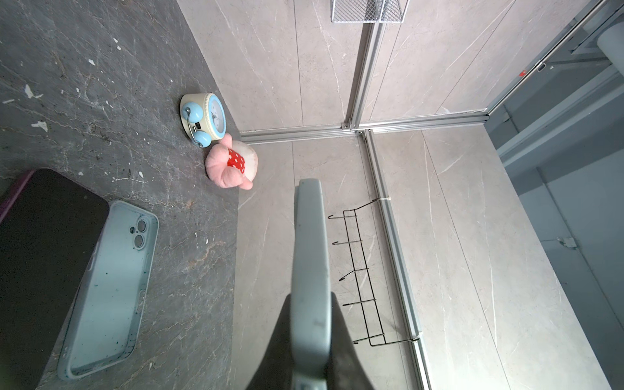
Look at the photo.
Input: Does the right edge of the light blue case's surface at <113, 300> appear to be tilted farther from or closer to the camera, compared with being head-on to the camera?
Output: Farther
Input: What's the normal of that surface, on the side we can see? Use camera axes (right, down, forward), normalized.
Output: x=1.00, y=-0.09, z=0.00
